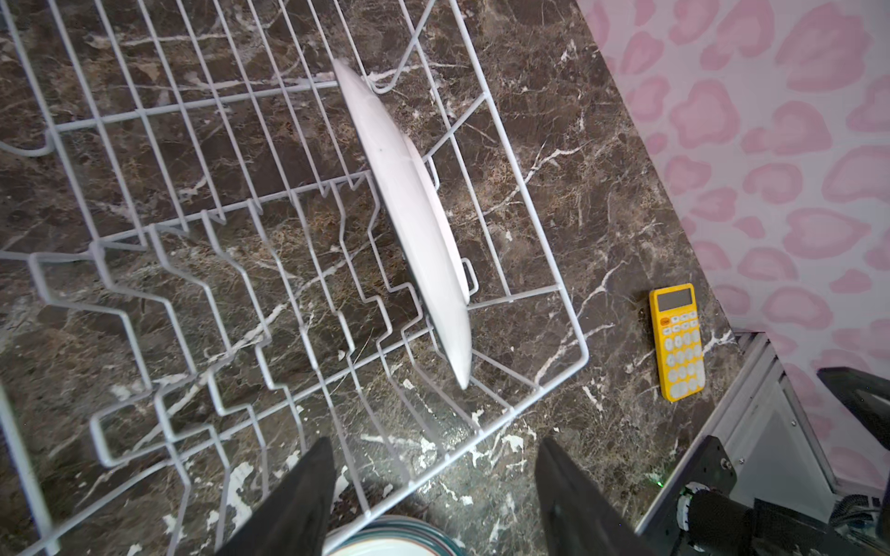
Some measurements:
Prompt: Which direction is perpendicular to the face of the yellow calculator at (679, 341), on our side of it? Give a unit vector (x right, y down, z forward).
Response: [0.39, -0.07, -0.92]

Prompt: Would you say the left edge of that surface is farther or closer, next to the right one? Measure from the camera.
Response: Closer

